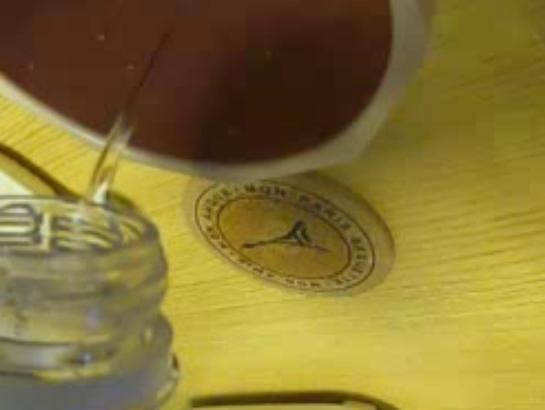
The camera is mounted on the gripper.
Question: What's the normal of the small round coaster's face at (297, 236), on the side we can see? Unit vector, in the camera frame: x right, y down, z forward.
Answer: x=-0.37, y=0.72, z=-0.59

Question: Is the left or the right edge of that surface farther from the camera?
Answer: left

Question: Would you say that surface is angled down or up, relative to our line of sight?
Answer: down

